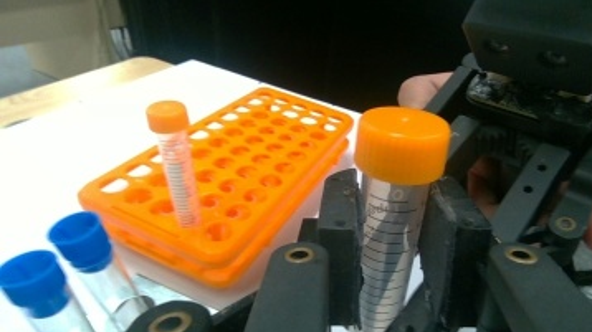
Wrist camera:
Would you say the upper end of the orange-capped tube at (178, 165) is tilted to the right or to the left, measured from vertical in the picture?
To the left.
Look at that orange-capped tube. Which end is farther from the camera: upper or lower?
The lower end.
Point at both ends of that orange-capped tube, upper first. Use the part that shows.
(167, 101) and (188, 227)
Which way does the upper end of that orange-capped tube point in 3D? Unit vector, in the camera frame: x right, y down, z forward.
x=0.07, y=-0.82, z=-0.57
